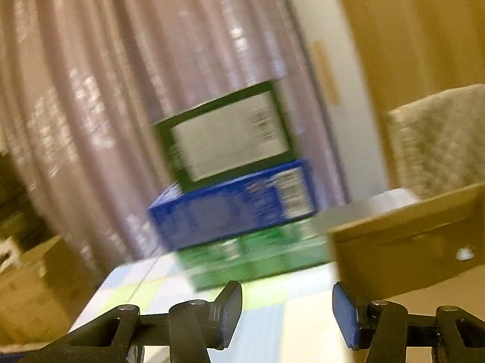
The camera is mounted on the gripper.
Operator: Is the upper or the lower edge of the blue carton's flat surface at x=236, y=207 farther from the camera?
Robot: lower
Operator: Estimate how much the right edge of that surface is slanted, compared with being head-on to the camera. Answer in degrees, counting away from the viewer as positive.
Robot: -11
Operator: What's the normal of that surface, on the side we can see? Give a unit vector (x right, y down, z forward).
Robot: (-0.17, 0.33, -0.93)
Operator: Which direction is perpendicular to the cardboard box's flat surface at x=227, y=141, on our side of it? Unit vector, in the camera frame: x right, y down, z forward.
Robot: (-0.16, 0.34, -0.93)
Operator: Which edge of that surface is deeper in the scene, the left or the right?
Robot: left
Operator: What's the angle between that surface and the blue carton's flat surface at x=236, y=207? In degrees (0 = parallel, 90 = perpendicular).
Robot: 1°
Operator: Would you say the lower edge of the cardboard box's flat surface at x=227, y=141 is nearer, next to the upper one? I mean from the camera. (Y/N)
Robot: N
